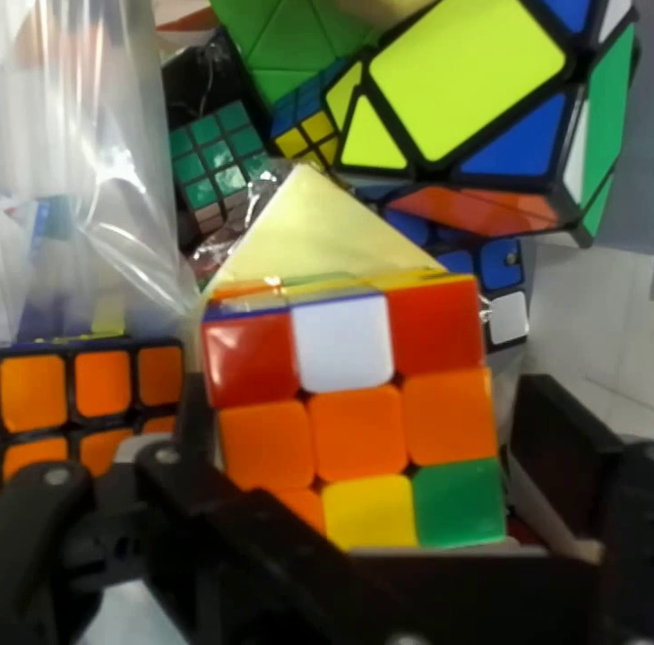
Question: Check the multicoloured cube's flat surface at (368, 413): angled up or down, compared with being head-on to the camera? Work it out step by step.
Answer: Normal (right, down, forward): x=0.13, y=0.19, z=-0.97
Result: Down.

